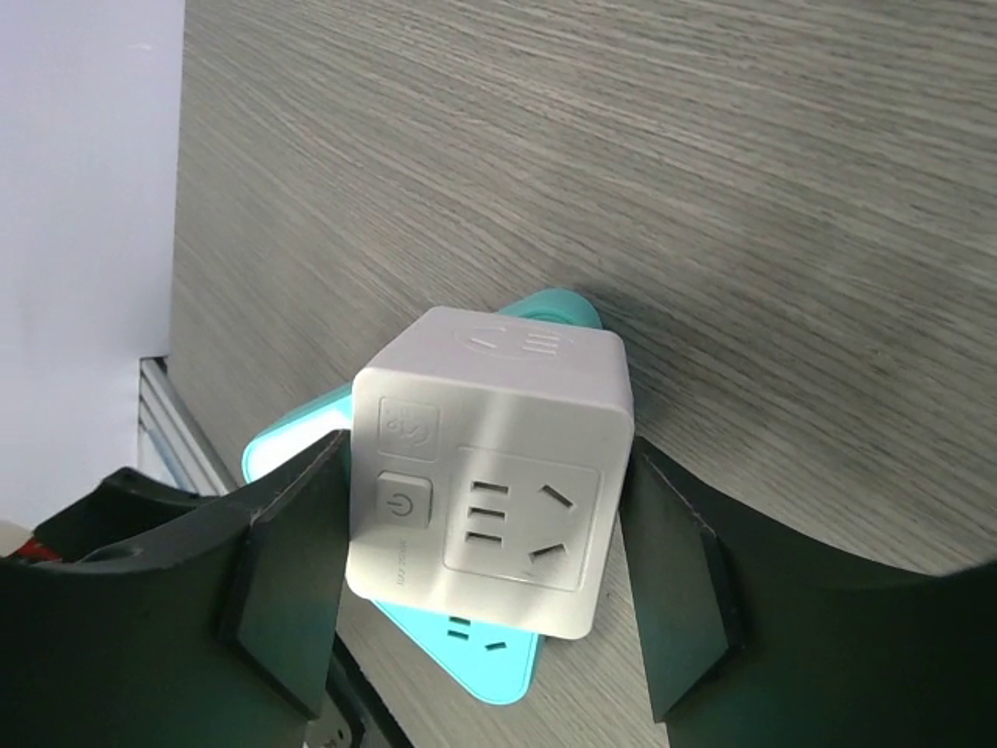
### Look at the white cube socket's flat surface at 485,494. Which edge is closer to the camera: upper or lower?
upper

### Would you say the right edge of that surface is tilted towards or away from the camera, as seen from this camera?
towards

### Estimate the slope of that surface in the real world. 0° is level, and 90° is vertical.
37 deg

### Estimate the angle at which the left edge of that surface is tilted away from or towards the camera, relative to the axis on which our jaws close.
away by 7 deg

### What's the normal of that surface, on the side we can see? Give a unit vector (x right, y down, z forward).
x=-0.13, y=0.29, z=-0.95

